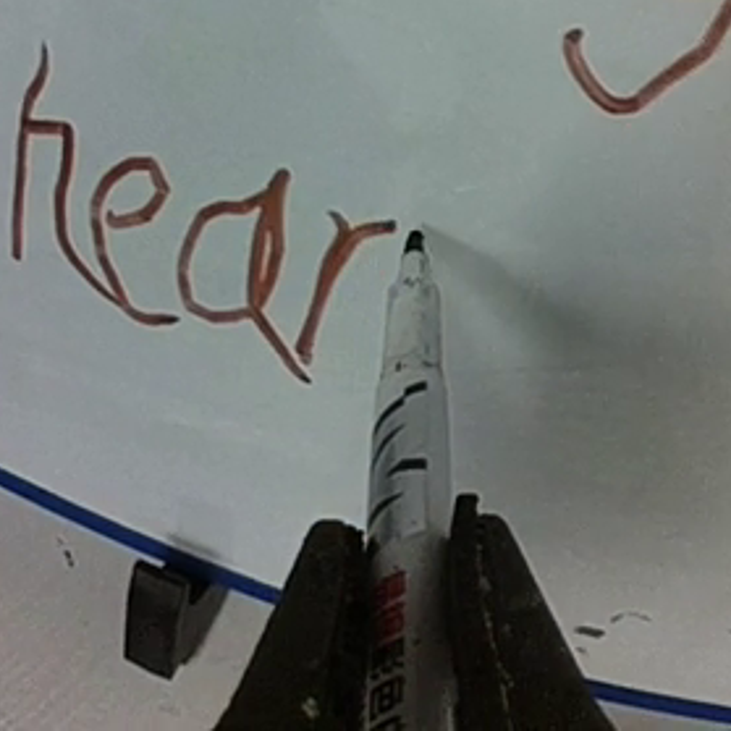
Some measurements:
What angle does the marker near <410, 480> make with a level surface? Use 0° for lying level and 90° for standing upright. 25°
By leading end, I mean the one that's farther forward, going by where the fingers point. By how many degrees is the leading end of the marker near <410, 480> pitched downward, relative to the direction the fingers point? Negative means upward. 3
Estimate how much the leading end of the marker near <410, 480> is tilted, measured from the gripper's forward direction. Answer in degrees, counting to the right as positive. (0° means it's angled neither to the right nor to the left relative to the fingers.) 1
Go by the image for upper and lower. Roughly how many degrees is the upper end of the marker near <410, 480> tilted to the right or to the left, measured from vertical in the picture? right by 1°
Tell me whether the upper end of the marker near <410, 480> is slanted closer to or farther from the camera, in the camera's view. farther
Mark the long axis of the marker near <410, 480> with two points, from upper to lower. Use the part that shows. <413, 231> and <406, 730>
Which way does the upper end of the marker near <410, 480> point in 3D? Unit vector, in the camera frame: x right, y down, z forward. x=0.05, y=-0.63, z=0.77
